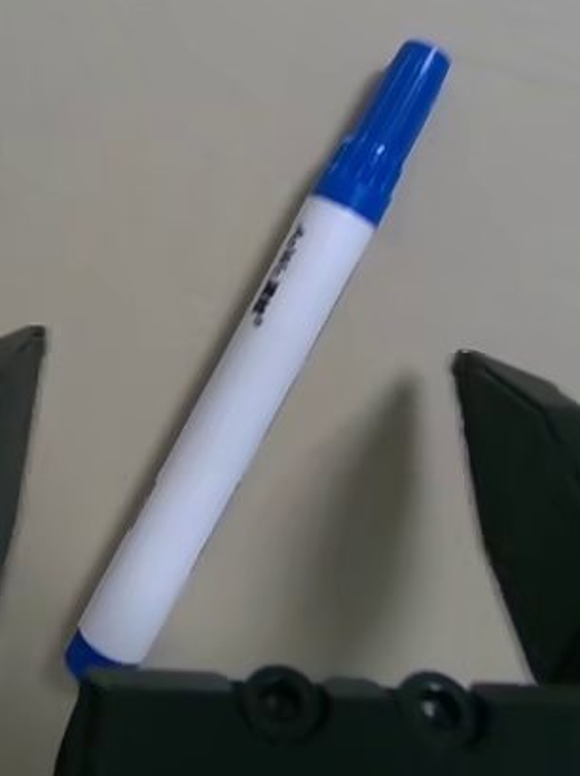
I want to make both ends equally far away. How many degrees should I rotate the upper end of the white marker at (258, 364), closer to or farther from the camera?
Turn it 9° farther from the camera.

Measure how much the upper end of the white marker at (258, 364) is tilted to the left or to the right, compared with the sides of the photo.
28° right.

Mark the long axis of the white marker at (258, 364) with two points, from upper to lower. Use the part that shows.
(431, 44) and (85, 683)

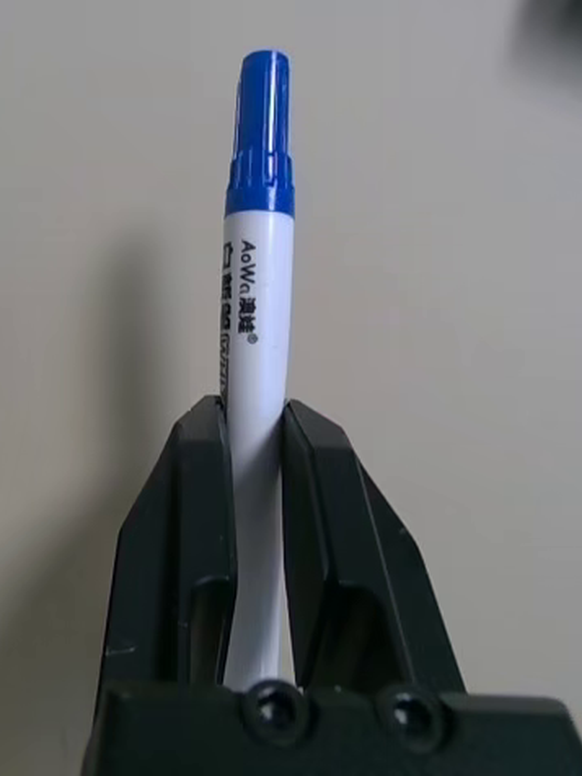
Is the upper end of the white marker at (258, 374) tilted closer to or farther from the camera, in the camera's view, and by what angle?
5° closer.

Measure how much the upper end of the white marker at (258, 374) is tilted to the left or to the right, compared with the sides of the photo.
0°.

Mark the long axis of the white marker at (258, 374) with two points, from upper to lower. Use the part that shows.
(259, 51) and (256, 690)

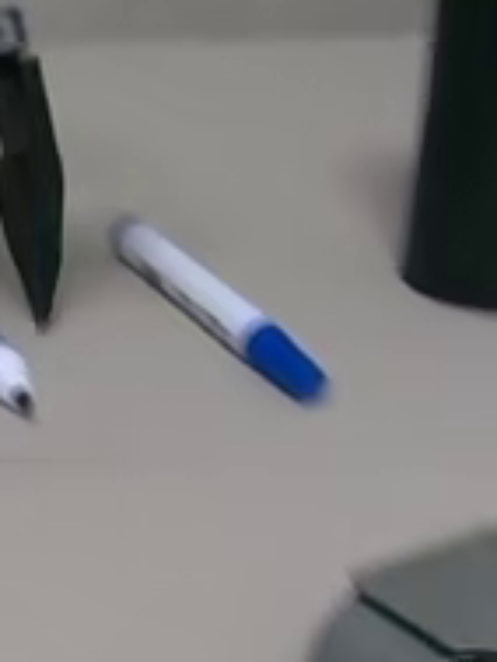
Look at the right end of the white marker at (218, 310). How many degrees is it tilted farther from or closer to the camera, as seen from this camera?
51° closer.

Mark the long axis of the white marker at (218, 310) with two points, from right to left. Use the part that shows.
(323, 392) and (113, 227)

